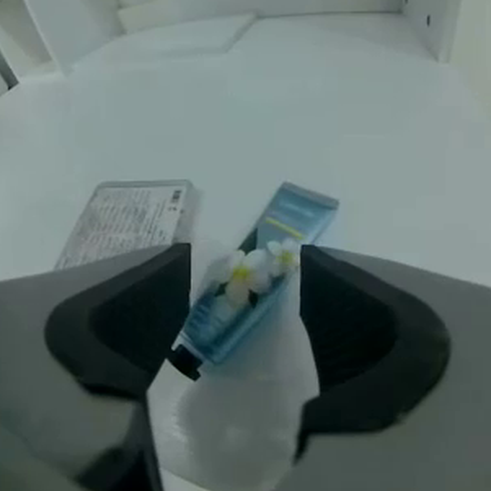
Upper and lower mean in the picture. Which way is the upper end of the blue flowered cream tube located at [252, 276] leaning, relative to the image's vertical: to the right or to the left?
Right.

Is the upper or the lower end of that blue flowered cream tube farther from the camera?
Upper.

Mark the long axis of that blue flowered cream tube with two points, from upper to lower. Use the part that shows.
[313, 185] and [177, 368]

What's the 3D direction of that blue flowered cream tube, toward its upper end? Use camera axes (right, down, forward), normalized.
x=0.57, y=-0.71, z=0.42

